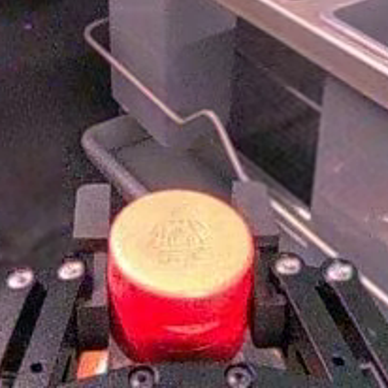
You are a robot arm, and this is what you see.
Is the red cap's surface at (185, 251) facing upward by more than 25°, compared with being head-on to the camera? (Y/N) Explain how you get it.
Normal (right, down, forward): (0.02, -0.79, -0.62)
Result: Y
